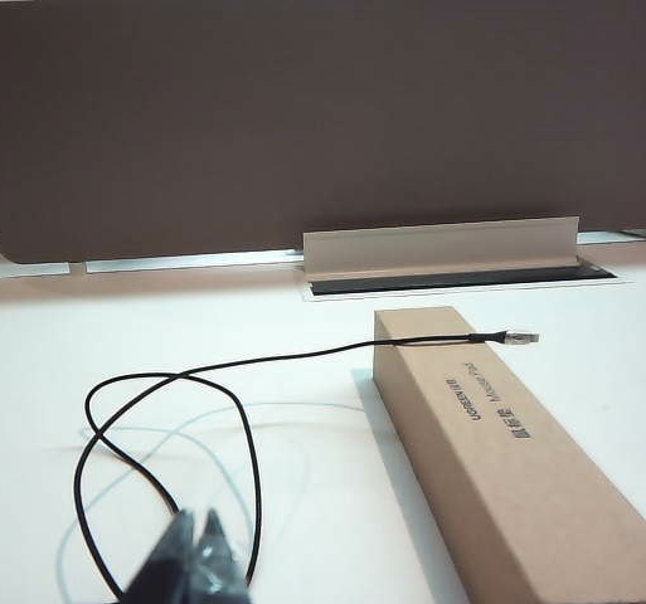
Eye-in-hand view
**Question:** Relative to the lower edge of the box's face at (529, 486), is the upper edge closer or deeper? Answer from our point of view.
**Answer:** deeper

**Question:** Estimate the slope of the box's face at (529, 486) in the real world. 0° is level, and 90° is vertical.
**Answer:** 1 deg

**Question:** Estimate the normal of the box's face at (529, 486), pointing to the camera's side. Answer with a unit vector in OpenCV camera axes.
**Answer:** (-0.02, -0.93, -0.38)

